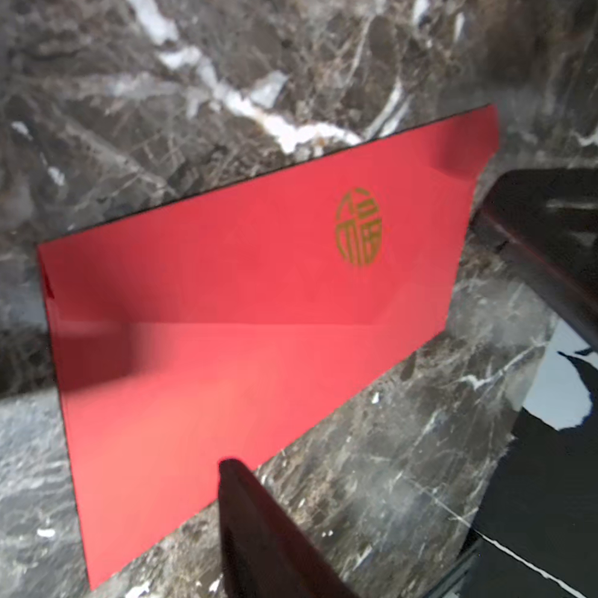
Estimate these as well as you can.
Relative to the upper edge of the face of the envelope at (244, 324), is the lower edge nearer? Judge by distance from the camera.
No

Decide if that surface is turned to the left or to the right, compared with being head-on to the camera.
Right

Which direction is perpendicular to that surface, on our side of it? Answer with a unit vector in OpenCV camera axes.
[0.80, 0.36, -0.48]

